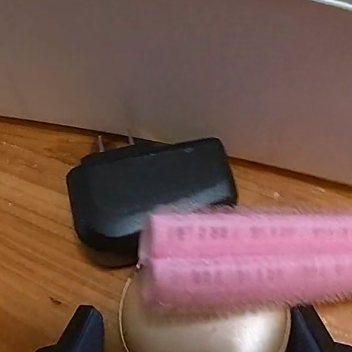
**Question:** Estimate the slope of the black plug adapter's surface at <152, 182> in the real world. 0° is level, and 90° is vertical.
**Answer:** 5°

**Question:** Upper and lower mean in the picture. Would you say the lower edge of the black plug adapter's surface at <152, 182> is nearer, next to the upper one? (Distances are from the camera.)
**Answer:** yep

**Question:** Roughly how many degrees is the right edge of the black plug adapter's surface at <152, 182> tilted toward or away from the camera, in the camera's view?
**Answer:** toward the camera by 5°

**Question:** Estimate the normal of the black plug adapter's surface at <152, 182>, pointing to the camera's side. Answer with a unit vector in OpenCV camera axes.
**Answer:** [-0.02, -0.53, -0.85]

